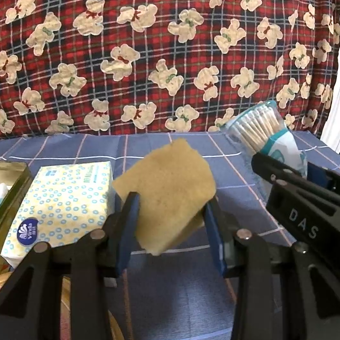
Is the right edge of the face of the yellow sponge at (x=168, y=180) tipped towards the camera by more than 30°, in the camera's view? nope
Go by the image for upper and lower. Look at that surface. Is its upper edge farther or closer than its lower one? farther
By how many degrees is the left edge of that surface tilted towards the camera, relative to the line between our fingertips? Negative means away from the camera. -14
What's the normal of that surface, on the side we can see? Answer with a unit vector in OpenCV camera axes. (-0.23, -0.56, -0.80)
